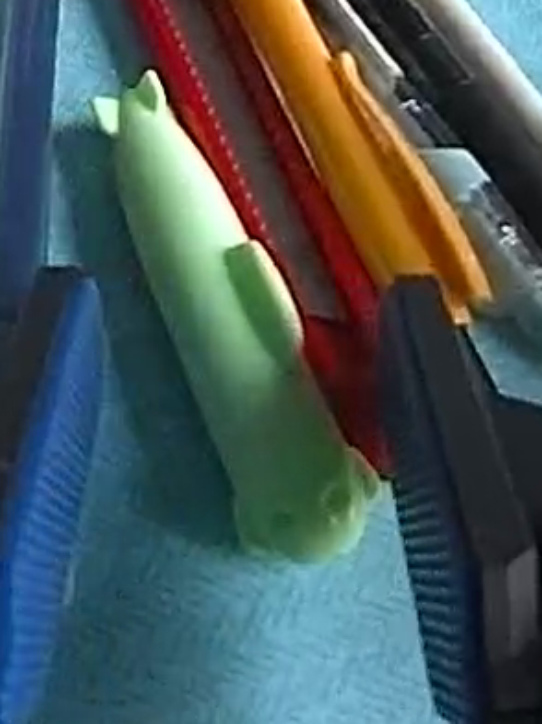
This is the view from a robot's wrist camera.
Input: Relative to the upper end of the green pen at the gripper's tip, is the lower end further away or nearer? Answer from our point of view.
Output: Nearer.
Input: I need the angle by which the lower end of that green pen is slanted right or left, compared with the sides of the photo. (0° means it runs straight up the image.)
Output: 23° right.
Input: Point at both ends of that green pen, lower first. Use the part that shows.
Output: x=331, y=560 and x=124, y=81
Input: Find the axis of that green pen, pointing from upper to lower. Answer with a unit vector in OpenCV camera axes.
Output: [0.38, 0.86, -0.34]
